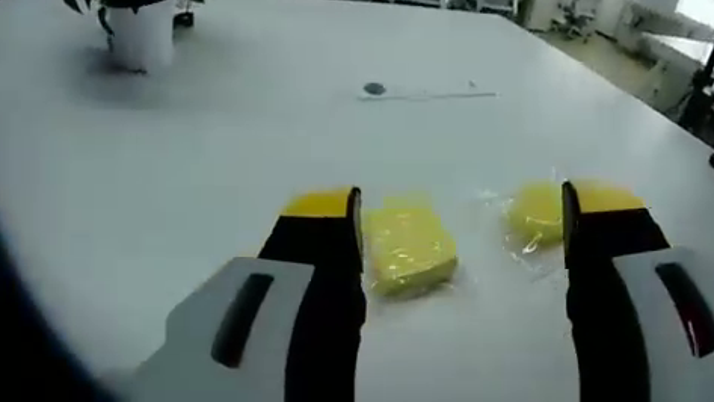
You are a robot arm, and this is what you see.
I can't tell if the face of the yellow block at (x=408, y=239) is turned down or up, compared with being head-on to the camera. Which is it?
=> up
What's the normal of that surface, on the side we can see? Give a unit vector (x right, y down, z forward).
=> x=0.03, y=-0.60, z=-0.80
